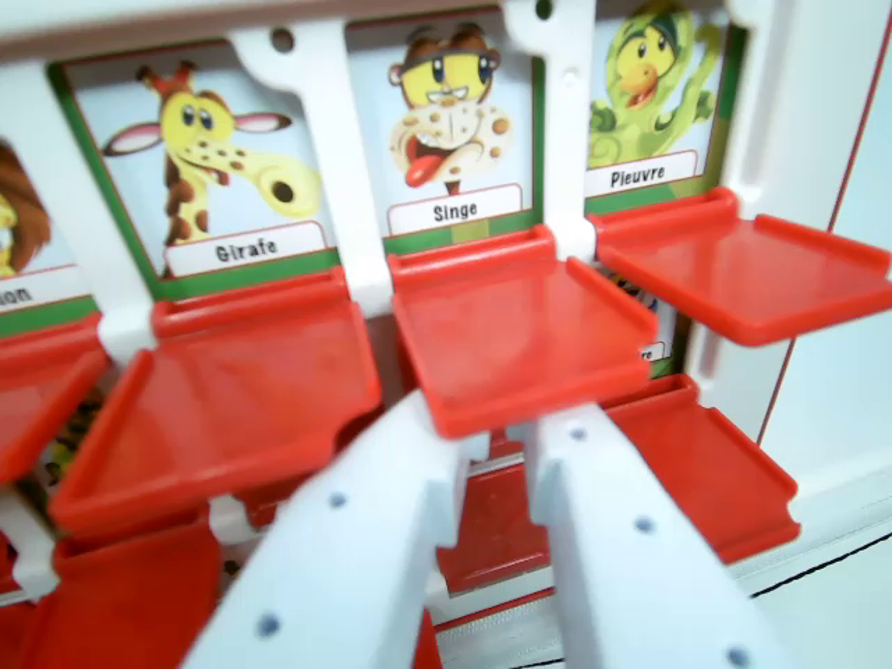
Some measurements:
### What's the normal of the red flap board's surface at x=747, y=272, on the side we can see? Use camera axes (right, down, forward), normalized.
[-0.11, -0.87, -0.48]

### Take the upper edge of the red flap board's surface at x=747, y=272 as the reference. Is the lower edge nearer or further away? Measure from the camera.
Nearer

